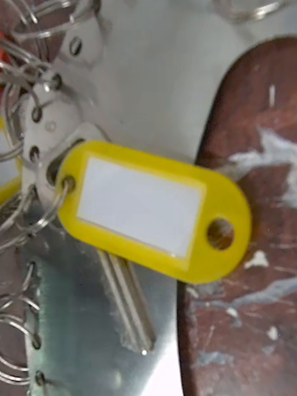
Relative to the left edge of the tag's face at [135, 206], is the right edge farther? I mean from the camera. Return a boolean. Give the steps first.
Normal (right, down, forward): [-0.55, -0.11, -0.83]
Result: false
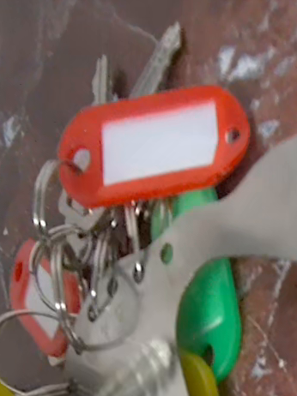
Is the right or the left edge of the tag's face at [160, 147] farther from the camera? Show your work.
Normal (right, down, forward): [-0.53, -0.49, -0.69]
Result: left
